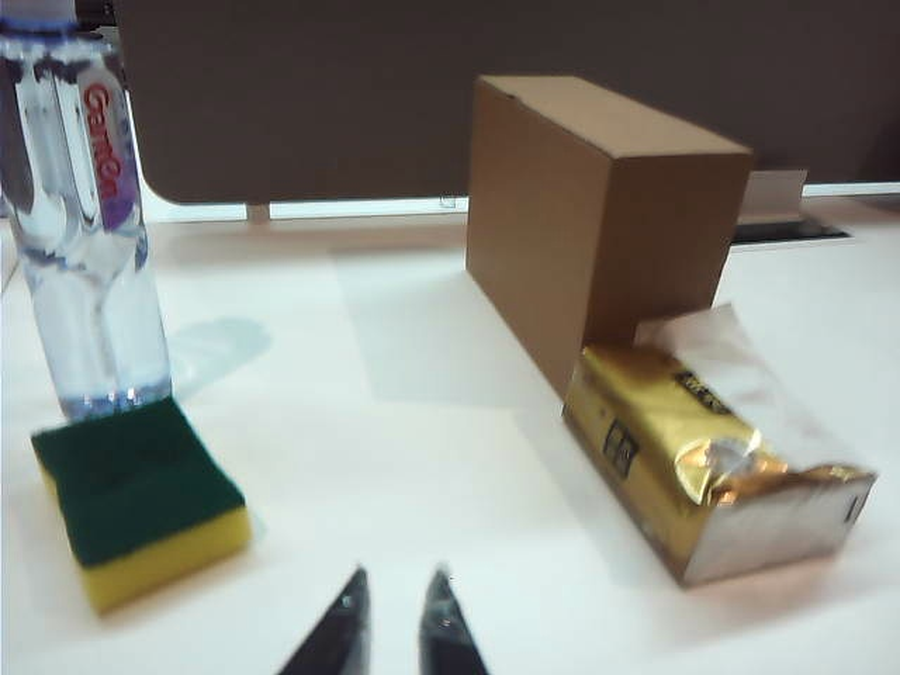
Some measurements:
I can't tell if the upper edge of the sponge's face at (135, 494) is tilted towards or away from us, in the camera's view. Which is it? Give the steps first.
Normal (right, down, forward): (0.09, -0.86, -0.50)
Result: Away from us.
